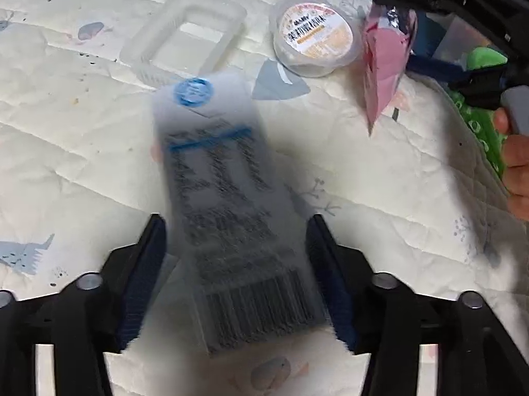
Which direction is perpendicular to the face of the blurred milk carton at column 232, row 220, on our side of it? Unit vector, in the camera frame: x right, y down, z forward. [0.21, -0.34, -0.92]
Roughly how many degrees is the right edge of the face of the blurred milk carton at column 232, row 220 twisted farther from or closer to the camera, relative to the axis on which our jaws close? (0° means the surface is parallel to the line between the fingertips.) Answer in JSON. {"direction": "farther", "degrees": 6}
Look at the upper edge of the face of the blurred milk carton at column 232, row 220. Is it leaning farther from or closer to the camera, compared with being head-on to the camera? Farther
